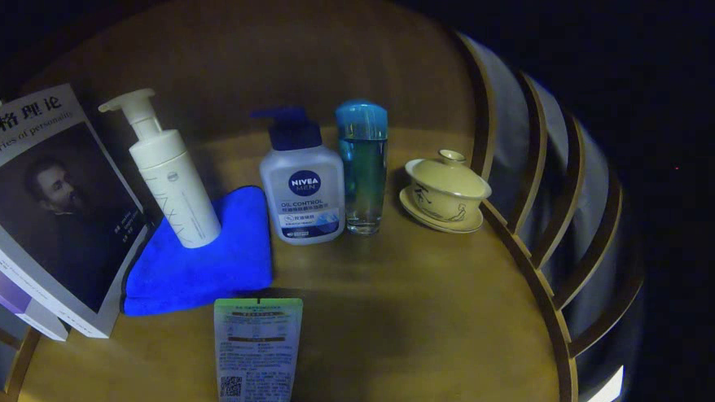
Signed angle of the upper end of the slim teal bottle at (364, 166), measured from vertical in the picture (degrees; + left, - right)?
2
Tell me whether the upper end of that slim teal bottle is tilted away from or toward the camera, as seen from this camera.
toward
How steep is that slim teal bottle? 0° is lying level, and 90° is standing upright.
88°
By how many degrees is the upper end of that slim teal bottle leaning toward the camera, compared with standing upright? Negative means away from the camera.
2
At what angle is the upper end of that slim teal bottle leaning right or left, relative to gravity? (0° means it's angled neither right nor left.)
1° right
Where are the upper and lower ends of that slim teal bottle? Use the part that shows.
(358, 100) and (362, 234)
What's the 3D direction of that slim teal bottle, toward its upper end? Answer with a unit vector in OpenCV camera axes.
[0.03, -0.81, -0.59]
